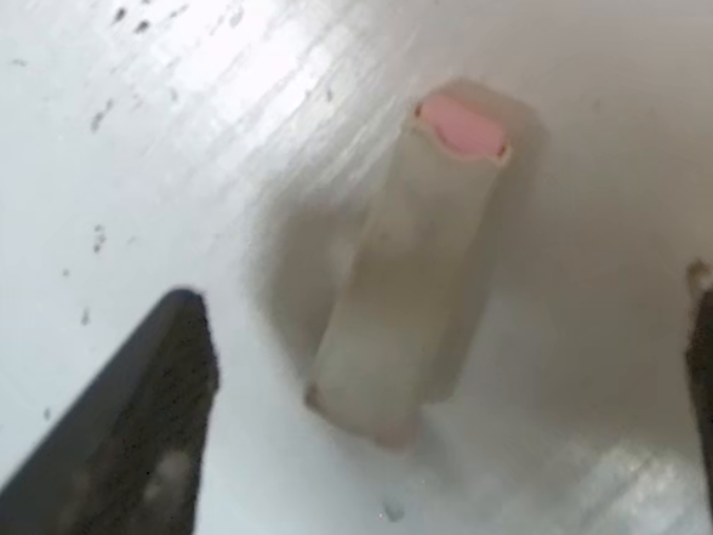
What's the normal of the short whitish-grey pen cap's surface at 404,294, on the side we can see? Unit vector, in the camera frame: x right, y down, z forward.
(-0.32, 0.49, -0.81)
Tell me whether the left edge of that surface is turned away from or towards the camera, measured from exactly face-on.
Away from the camera.
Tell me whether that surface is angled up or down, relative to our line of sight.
Down.
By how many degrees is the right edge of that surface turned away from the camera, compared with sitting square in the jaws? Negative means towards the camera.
-13
